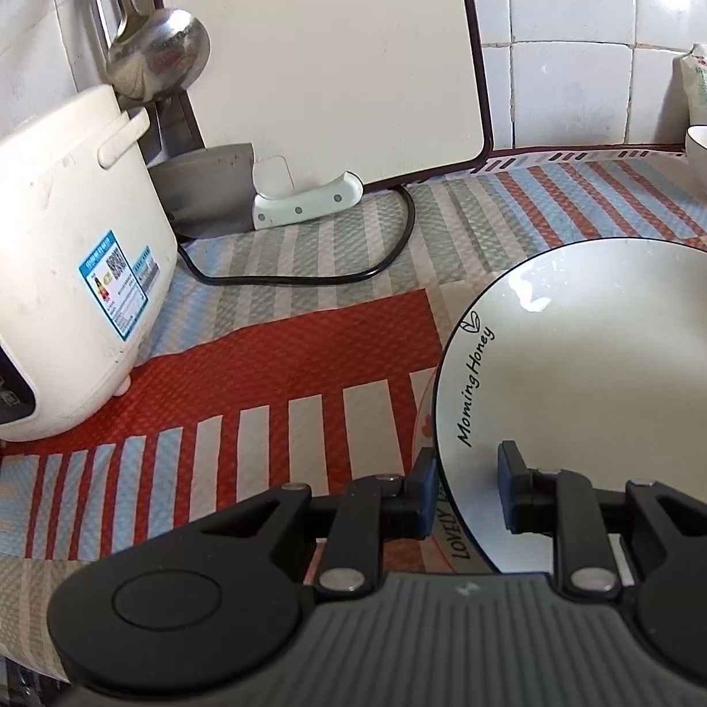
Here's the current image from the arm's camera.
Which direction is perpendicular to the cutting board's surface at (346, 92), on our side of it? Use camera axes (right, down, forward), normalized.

(0.04, 0.65, -0.76)

